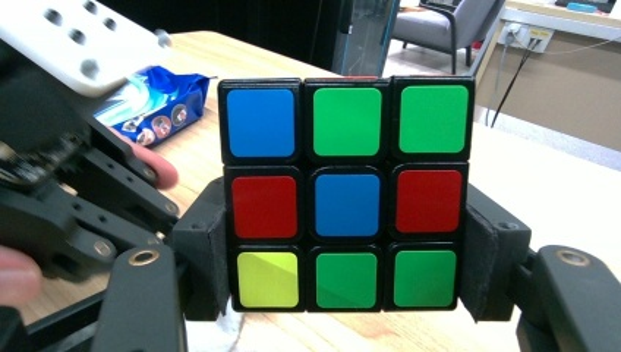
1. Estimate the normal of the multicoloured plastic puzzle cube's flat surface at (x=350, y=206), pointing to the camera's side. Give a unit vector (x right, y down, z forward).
x=-0.01, y=0.19, z=-0.98
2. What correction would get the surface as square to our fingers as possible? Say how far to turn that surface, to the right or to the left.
Turn it right by 1°
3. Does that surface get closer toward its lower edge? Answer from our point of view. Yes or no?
No
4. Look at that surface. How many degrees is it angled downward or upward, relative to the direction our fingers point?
Up by 7°
